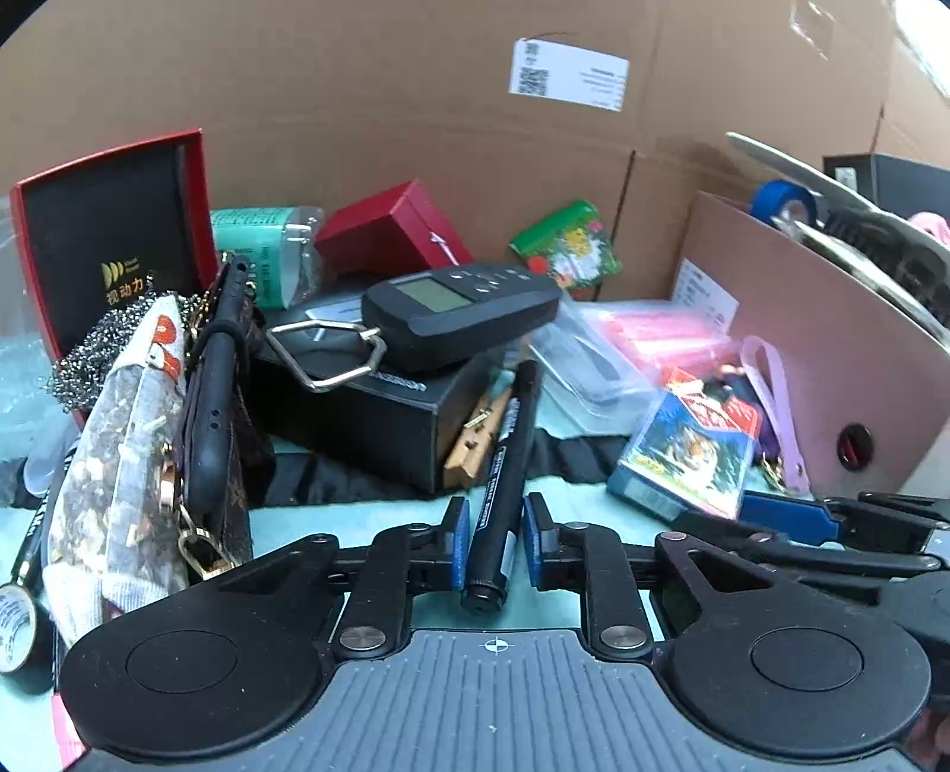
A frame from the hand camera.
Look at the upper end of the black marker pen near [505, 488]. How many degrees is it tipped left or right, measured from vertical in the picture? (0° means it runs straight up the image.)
14 degrees right
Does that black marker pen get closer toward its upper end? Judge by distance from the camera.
no
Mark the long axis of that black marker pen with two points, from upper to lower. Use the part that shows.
[536, 361] and [473, 613]
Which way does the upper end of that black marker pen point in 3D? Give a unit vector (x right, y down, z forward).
x=0.21, y=-0.45, z=0.87
